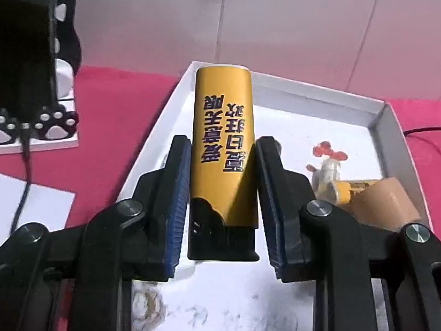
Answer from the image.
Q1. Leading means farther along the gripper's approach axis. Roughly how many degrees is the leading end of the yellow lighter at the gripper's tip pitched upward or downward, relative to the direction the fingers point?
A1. 42 degrees upward

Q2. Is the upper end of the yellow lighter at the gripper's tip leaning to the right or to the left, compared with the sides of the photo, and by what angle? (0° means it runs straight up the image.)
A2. 1 degree to the right

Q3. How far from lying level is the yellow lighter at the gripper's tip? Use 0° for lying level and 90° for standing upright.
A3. 25 degrees

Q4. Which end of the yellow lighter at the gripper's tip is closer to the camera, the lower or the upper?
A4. the lower end

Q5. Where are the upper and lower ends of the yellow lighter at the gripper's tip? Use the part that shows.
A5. (223,65) and (219,261)

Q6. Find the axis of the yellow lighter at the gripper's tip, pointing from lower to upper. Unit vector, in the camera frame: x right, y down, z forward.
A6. x=0.02, y=-0.96, z=0.28

